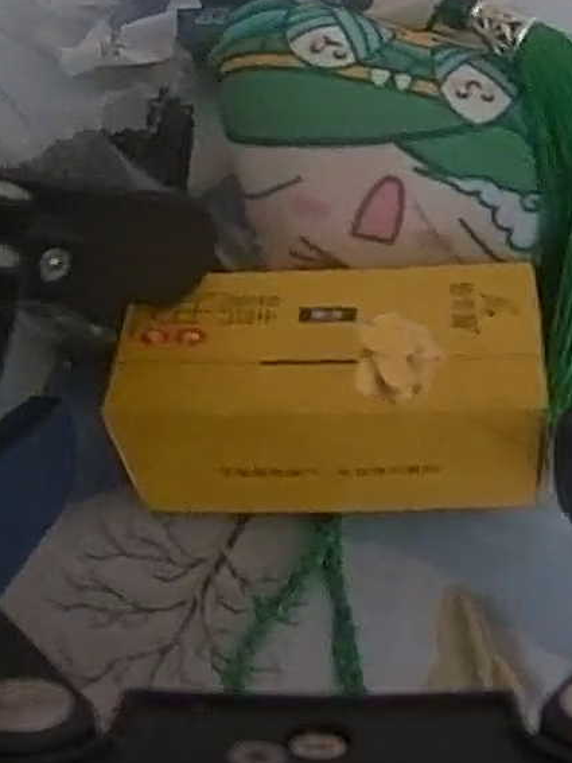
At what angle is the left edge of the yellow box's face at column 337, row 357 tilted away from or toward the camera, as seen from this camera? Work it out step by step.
Normal (right, down, forward): x=-0.15, y=-0.54, z=-0.83
Result: away by 7°

